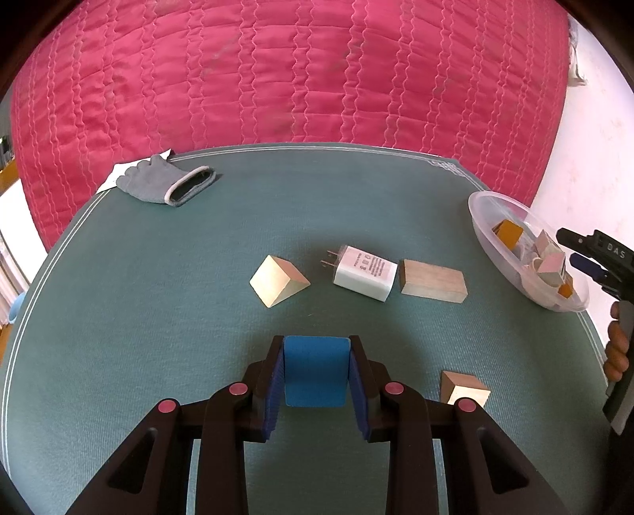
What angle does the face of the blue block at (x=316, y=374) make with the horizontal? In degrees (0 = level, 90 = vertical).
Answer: 52°.
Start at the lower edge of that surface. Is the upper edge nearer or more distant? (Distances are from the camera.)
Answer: Nearer.
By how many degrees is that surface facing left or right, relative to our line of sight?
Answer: Left by 1°.
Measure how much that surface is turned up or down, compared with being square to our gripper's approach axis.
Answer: Up by 4°.
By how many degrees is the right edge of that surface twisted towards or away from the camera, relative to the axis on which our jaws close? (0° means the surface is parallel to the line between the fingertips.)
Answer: Towards by 1°.
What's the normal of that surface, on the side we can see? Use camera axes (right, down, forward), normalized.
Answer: [-0.01, 0.10, -0.99]
